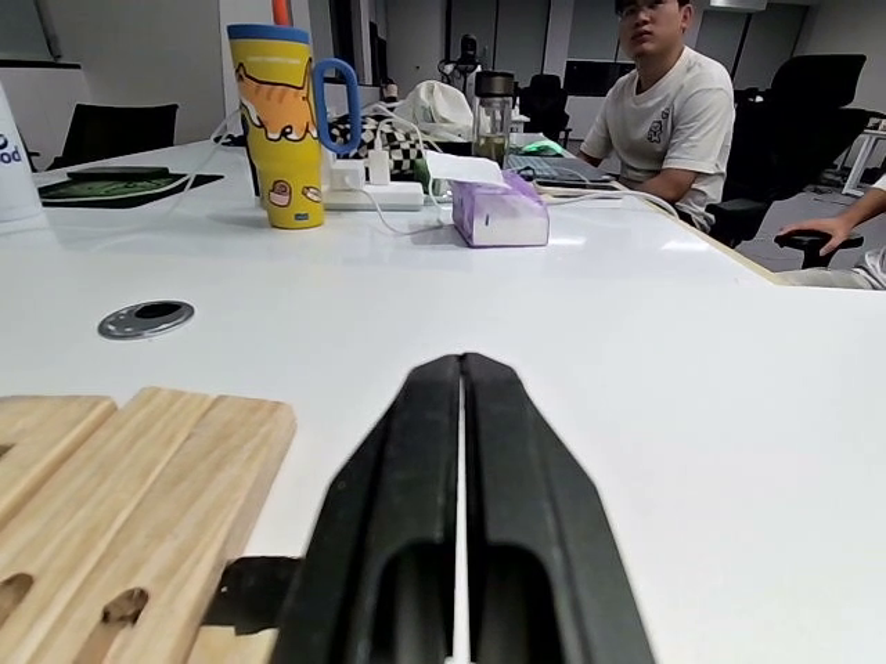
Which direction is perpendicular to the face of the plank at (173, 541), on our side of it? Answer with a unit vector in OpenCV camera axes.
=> [0.07, -0.87, -0.48]
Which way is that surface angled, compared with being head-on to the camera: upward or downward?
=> Upward.
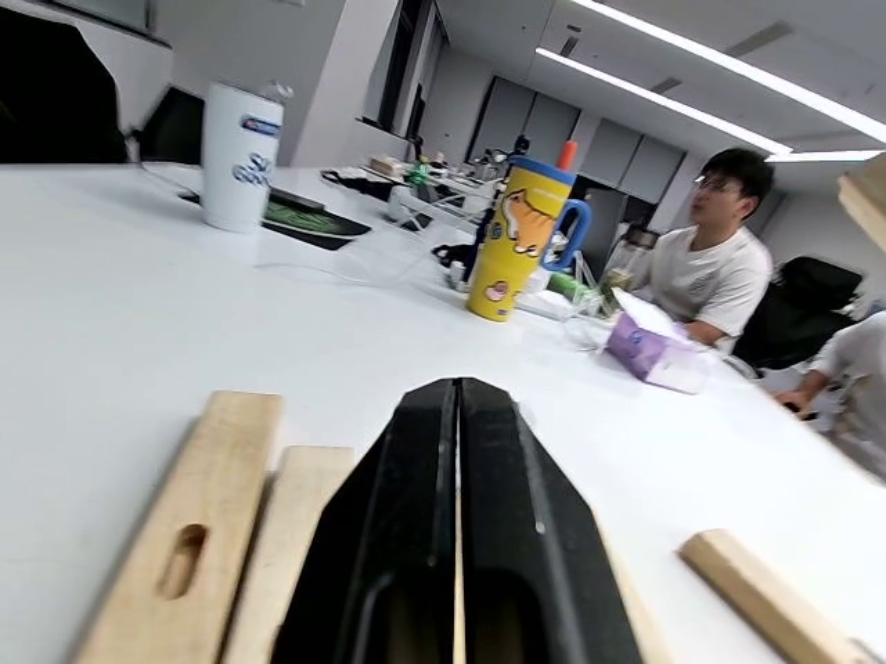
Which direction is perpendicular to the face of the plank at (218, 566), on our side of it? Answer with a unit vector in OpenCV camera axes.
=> [0.31, -0.88, -0.35]
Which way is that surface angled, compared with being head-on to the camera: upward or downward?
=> Upward.
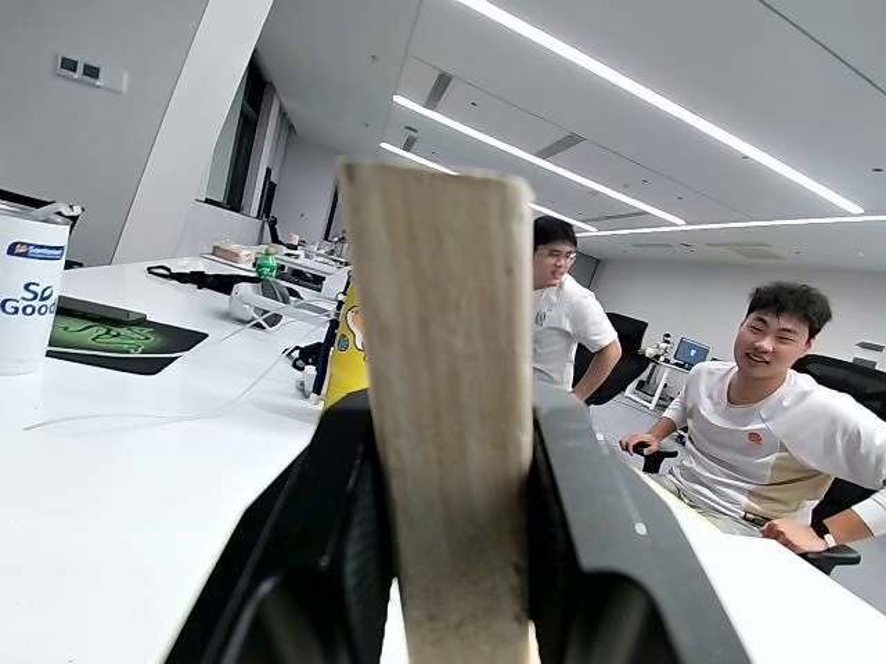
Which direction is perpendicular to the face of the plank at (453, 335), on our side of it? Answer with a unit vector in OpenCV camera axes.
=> [-0.03, 0.12, -0.99]
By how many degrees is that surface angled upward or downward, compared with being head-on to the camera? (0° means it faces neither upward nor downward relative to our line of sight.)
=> Downward by 7°.
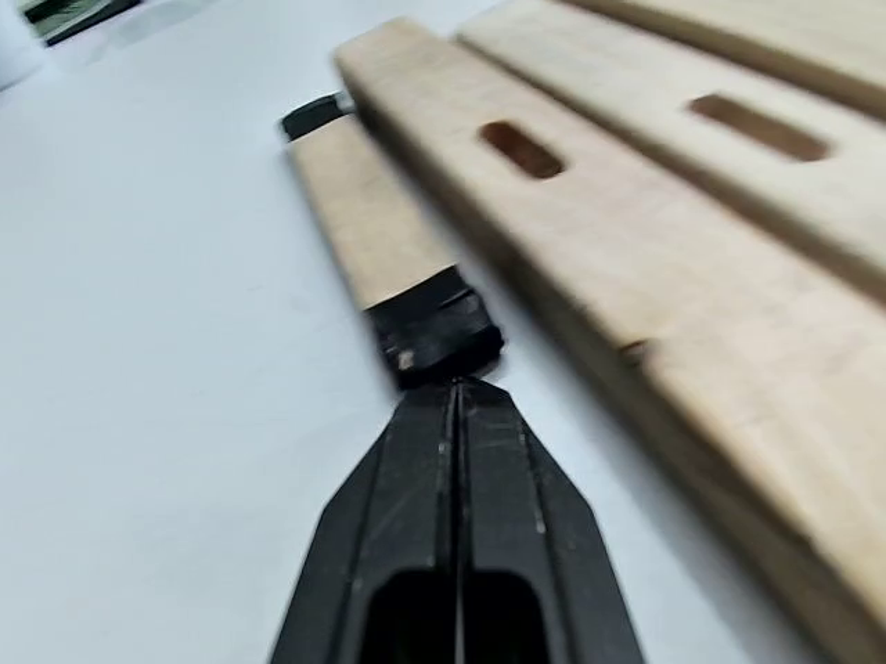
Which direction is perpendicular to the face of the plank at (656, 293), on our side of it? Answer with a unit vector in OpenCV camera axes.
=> [-0.22, -0.58, -0.79]
